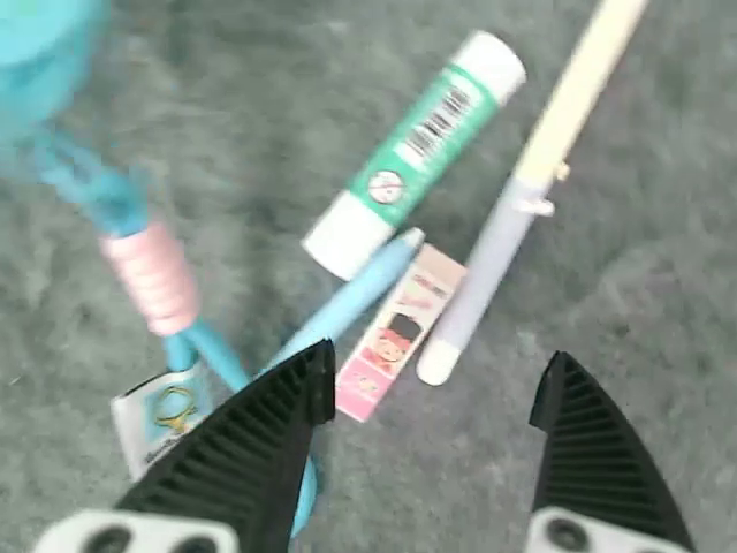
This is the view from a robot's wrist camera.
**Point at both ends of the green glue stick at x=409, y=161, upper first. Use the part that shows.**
x=507, y=45 and x=322, y=265

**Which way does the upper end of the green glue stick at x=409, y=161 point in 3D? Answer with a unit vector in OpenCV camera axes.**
(0.65, -0.76, -0.07)

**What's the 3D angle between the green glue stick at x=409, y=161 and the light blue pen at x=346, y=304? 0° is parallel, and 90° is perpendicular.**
10°

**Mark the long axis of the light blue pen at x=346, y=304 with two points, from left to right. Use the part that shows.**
x=264, y=375 and x=425, y=235

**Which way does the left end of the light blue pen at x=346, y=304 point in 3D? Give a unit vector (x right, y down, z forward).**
(-0.74, 0.65, 0.16)

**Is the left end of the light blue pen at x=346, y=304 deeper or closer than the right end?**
Deeper

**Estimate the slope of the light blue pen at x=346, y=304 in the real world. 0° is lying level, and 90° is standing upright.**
2°

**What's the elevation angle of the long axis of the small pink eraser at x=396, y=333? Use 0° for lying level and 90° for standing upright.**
3°

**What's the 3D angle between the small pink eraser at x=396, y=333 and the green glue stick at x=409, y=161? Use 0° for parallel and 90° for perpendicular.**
6°

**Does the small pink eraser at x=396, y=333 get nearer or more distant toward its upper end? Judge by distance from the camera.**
Nearer

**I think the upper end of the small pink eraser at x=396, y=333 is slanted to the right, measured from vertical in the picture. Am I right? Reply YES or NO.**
YES

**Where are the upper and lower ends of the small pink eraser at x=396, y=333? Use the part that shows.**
x=448, y=257 and x=342, y=412

